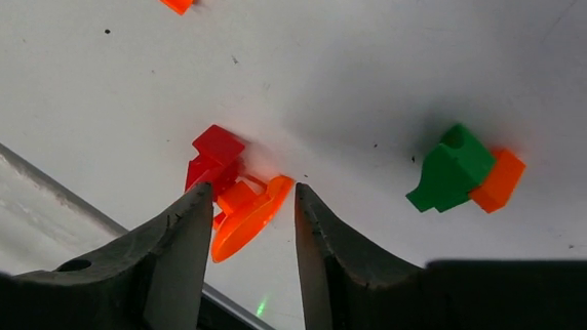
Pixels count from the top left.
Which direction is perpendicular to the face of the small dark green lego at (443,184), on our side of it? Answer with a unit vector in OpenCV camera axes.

(-0.62, 0.52, -0.58)

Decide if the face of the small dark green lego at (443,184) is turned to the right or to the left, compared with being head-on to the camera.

left

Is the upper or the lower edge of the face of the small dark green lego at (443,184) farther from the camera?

lower

